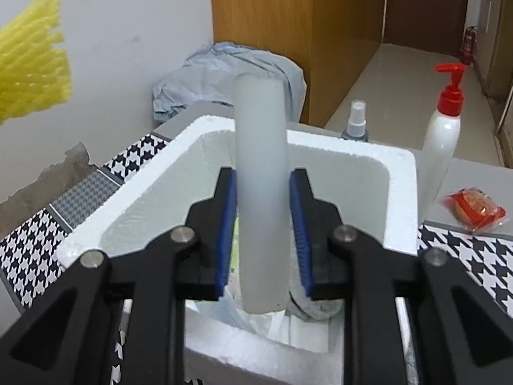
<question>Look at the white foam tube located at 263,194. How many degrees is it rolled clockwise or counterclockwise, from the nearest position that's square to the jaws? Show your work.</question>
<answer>Ends: upper 259,73; lower 268,313
Axis, lower to upper (right, down, forward): (-0.04, -1.00, -0.03)
Fingers: (0.02, -0.54, 0.84)
Result: 3 degrees counterclockwise</answer>
